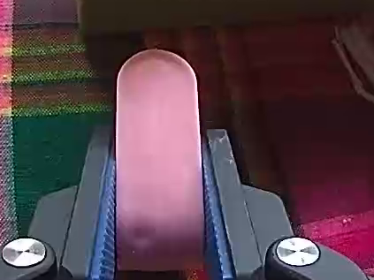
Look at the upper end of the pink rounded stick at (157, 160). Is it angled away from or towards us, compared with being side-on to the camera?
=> away from us
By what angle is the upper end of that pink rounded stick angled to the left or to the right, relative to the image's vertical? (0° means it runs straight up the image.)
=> to the left by 1 deg
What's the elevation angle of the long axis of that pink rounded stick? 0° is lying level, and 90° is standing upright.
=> 6 deg
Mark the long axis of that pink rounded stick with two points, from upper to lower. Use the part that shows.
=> (155, 49) and (159, 270)
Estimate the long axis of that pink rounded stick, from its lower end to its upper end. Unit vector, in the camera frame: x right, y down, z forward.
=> (-0.04, -0.95, 0.31)
